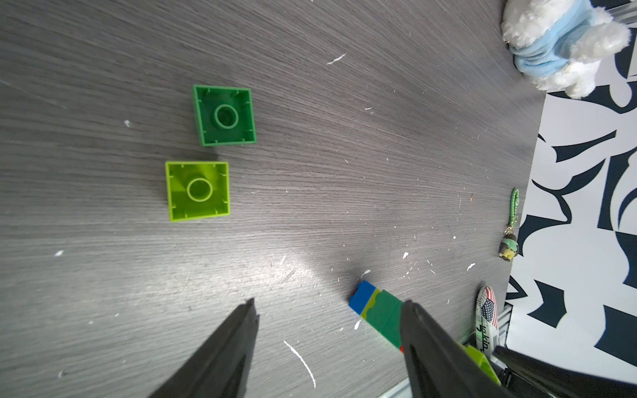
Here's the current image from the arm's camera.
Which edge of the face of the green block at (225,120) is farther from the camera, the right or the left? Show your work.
Normal (right, down, forward): x=0.55, y=0.16, z=-0.82
Result: the right edge
